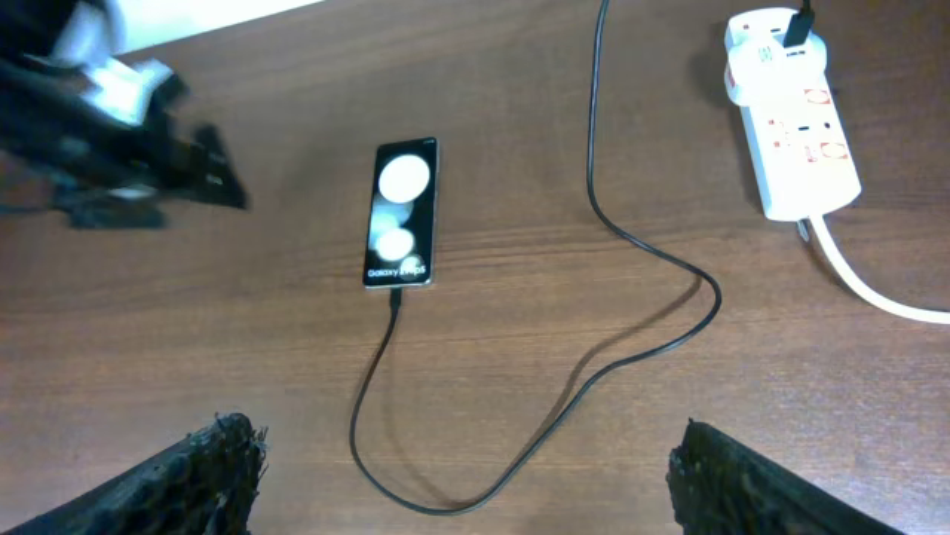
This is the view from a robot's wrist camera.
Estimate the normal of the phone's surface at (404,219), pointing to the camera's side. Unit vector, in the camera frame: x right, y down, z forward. [-0.26, -0.35, -0.90]
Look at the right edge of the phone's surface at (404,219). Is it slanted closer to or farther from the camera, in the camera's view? Closer to the camera.
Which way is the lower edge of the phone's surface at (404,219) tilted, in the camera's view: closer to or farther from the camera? Closer to the camera.
